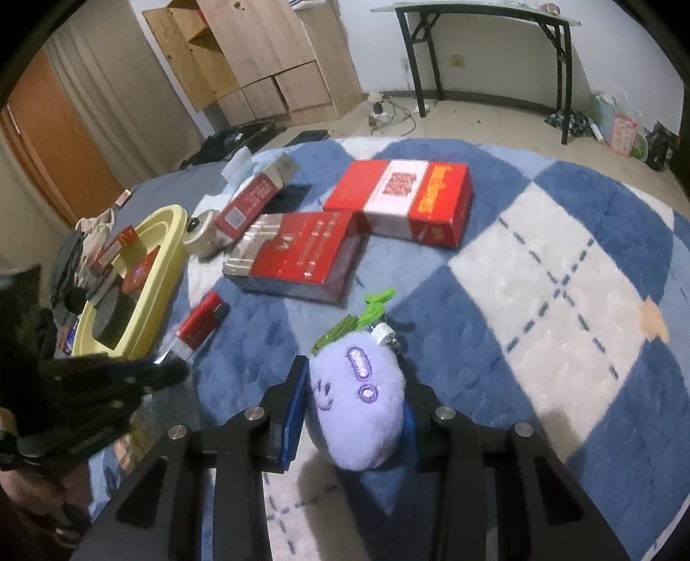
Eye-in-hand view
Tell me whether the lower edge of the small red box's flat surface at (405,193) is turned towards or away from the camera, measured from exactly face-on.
towards
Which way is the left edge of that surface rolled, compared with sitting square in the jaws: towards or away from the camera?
away
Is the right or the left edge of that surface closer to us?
right
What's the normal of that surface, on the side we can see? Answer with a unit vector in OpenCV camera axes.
x=-0.35, y=-0.47, z=-0.81
